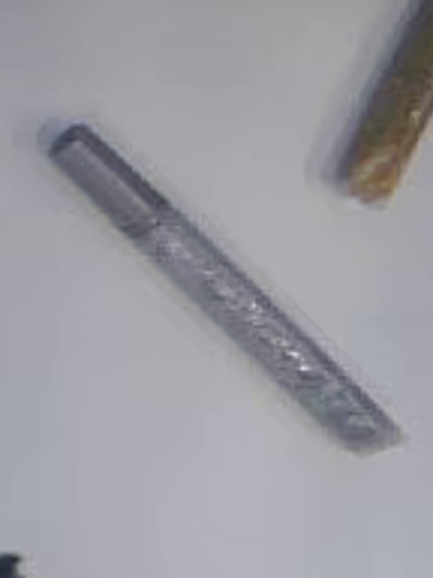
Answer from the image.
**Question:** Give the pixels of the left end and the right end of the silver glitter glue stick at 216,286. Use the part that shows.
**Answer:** 63,133 and 383,451

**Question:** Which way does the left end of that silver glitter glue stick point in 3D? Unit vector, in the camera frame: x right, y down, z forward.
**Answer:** (-0.60, -0.65, -0.46)

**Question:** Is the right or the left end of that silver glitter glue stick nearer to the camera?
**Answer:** Left

